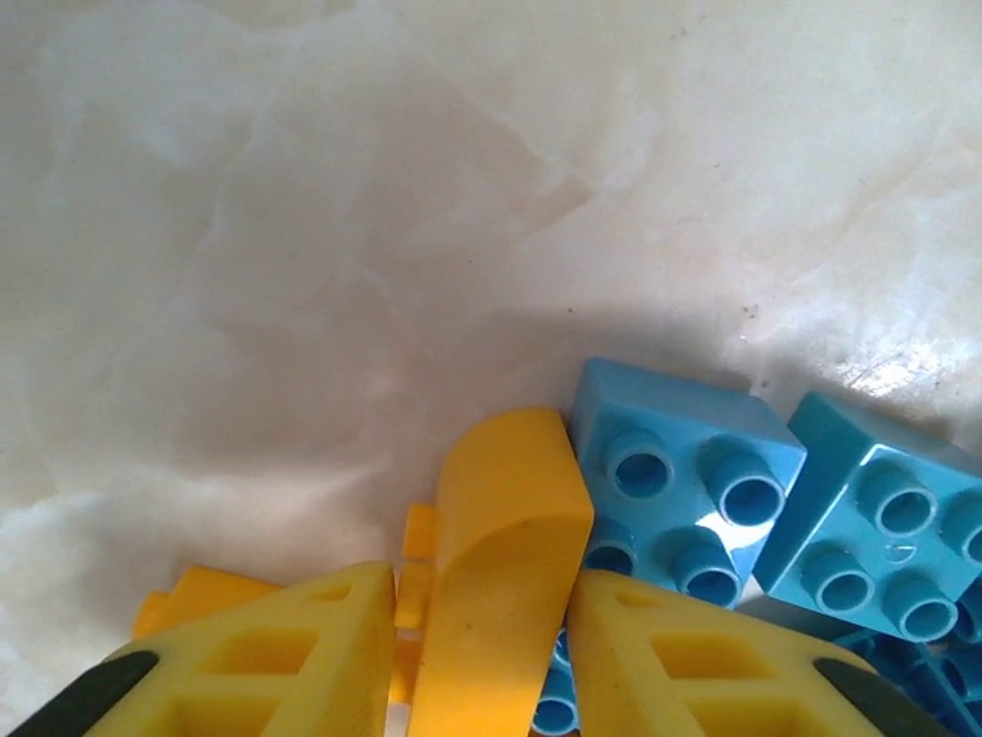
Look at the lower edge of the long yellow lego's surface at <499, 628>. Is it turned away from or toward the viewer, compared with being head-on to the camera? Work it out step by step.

Normal (right, down, forward): x=0.05, y=0.36, z=-0.93
Result: Away from the viewer

